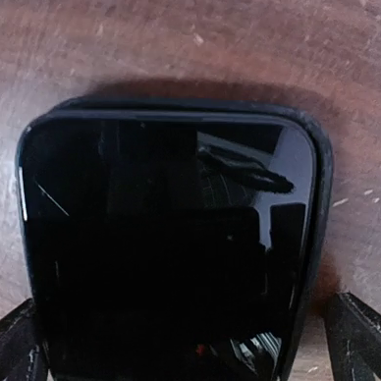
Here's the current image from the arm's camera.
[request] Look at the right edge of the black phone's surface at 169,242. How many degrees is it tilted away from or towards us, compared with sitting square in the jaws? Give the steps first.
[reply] Normal (right, down, forward): x=0.04, y=0.27, z=-0.96
Line between the fingertips: x=1.00, y=-0.02, z=0.00
Result: 2 degrees away from us
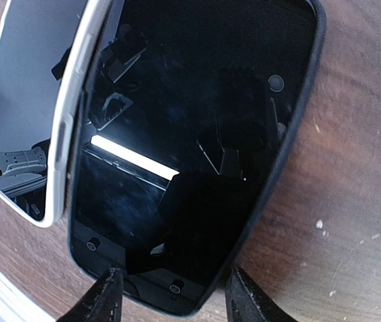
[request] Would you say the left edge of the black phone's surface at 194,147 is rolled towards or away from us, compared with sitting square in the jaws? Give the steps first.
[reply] Normal (right, down, forward): x=-0.23, y=0.20, z=-0.95
Line between the fingertips: x=1.00, y=-0.02, z=0.08
Result: away from us
